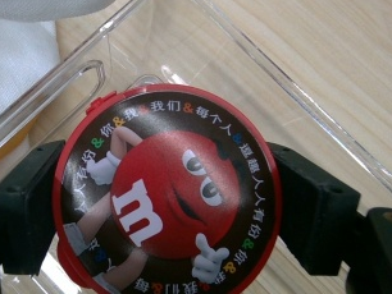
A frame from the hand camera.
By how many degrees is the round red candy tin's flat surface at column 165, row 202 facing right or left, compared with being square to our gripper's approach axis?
Left by 1 deg
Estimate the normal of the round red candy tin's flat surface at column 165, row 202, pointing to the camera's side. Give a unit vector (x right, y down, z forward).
(0.20, -0.06, -0.98)
